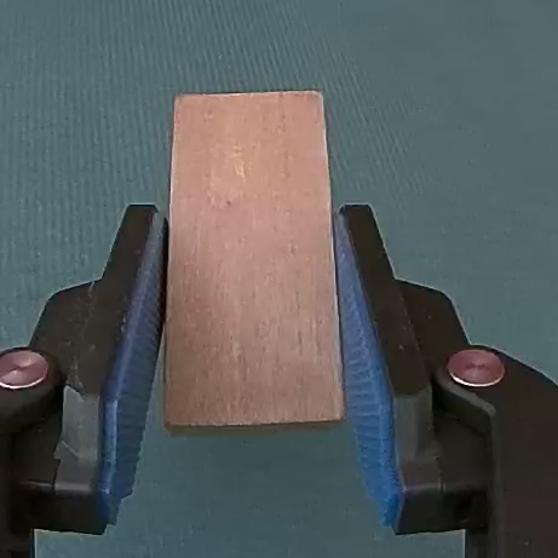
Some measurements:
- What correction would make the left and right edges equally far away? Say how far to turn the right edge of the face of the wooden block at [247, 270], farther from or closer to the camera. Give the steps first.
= Normal (right, down, forward): [0.06, -0.33, -0.94]
Result: turn it closer to the camera by 1°
